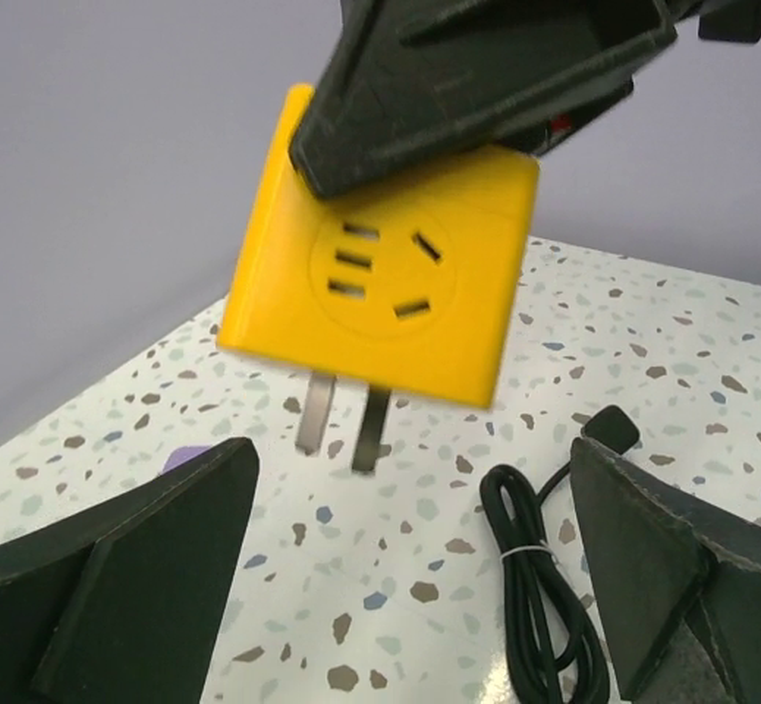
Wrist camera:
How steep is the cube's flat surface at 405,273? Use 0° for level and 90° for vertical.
53°
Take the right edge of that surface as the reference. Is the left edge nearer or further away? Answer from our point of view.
Nearer
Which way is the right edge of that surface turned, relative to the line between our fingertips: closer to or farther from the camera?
Farther from the camera
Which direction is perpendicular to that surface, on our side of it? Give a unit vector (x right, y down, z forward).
(0.12, -0.01, -0.99)
